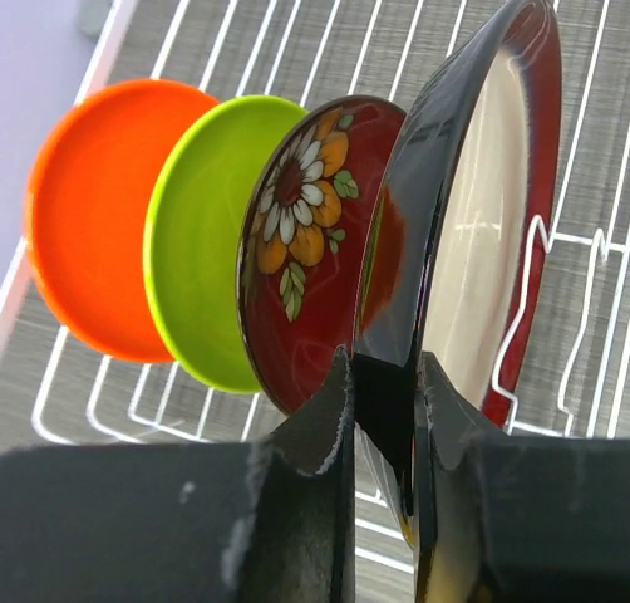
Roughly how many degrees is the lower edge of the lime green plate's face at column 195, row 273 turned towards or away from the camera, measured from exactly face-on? away by 6 degrees
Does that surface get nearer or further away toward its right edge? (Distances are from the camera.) further away
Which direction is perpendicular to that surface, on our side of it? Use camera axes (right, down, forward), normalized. x=0.82, y=0.11, z=-0.57
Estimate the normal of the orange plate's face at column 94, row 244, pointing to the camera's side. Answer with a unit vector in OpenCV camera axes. x=0.80, y=0.12, z=-0.58
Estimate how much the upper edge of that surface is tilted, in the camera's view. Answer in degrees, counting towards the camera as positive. 3
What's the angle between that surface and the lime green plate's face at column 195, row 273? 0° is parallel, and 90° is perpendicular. 1 degree
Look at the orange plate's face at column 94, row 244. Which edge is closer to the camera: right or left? left
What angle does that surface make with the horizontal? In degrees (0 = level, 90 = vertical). 76 degrees
